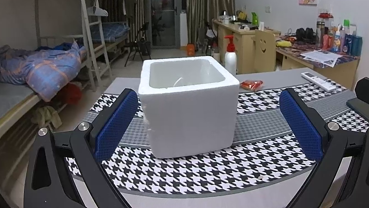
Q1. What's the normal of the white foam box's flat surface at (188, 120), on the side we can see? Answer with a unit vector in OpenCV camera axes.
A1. x=0.18, y=0.52, z=-0.83

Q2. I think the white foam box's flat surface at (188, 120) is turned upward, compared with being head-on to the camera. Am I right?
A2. no

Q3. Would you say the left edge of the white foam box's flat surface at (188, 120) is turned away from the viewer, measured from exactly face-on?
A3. no

